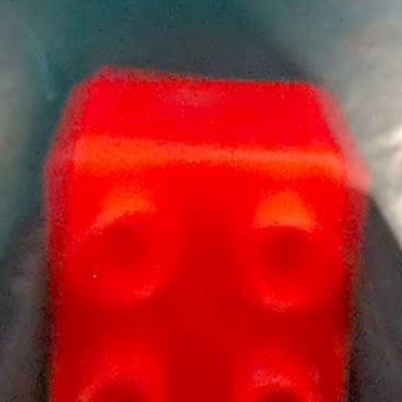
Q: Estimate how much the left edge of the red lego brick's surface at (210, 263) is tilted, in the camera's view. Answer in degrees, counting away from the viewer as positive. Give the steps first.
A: Normal (right, down, forward): (0.06, 0.39, -0.92)
Result: -5
